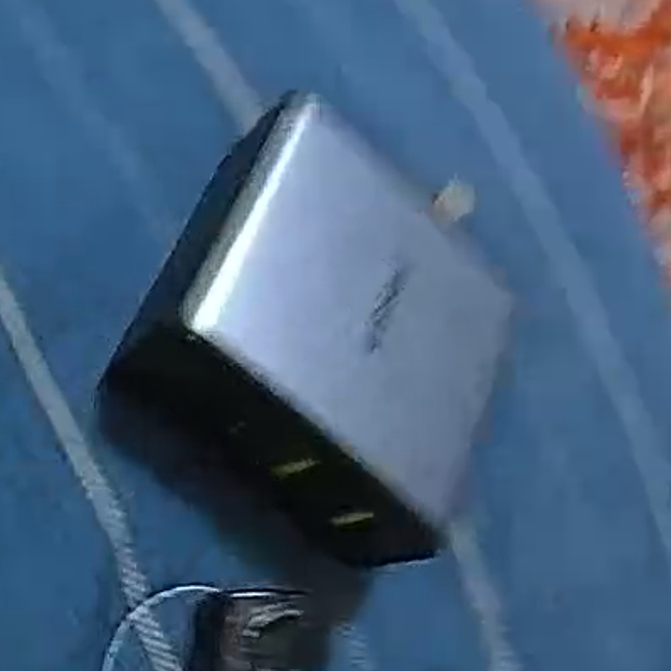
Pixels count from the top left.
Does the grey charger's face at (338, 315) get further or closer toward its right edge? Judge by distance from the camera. Further
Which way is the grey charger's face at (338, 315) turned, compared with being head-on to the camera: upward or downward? Upward
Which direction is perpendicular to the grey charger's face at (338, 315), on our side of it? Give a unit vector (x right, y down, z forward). (0.58, -0.28, -0.76)
